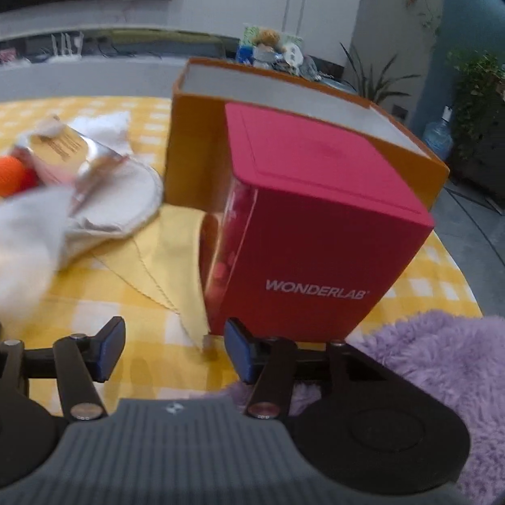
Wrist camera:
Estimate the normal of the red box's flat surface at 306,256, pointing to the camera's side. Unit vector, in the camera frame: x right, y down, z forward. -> x=0.09, y=0.69, z=-0.72
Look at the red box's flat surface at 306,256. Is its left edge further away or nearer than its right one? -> Nearer.
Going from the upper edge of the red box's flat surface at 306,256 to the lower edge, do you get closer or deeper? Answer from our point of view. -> Deeper.
